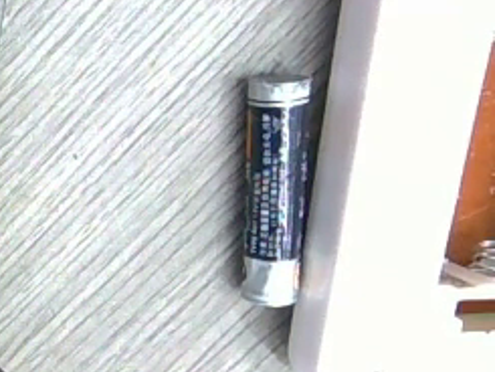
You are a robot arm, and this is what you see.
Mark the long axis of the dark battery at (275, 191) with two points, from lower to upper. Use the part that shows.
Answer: (273, 305) and (276, 74)
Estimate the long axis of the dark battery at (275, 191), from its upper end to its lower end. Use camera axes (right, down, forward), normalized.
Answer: (0.01, 0.95, 0.31)
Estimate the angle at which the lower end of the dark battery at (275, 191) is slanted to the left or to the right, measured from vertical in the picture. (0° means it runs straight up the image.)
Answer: To the left by 1 degree.
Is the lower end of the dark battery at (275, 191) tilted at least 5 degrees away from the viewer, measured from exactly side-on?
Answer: Yes.
